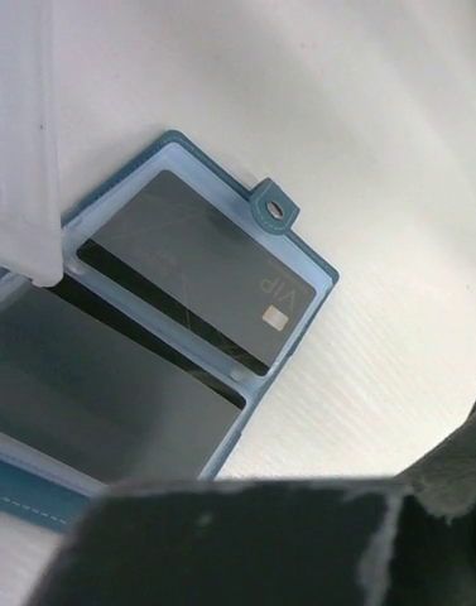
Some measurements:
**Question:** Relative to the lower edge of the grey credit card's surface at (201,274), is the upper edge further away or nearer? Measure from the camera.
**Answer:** further away

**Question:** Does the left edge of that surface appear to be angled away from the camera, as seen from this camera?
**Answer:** no

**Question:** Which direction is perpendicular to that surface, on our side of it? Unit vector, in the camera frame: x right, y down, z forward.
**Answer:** [0.44, -0.23, -0.87]

